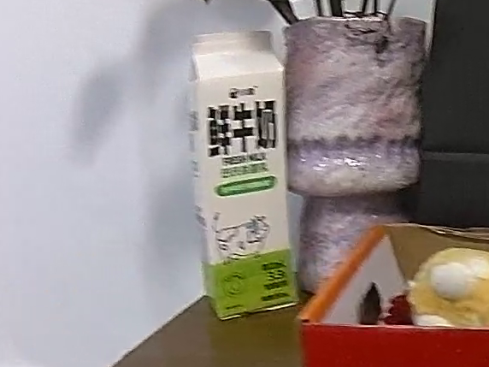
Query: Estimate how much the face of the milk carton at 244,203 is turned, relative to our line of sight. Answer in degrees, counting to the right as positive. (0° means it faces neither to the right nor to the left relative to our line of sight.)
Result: 11
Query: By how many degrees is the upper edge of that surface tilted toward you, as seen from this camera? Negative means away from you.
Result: 7
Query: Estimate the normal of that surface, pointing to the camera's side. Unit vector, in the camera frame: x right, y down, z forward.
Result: (0.19, 0.09, -0.98)
